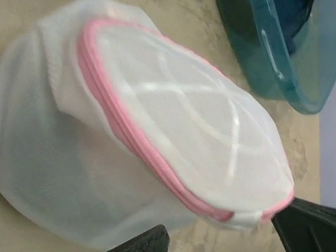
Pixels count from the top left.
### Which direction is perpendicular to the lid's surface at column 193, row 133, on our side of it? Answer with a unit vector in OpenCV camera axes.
[0.46, -0.40, -0.79]

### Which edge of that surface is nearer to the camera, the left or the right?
left

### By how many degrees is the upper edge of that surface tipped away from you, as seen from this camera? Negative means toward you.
27

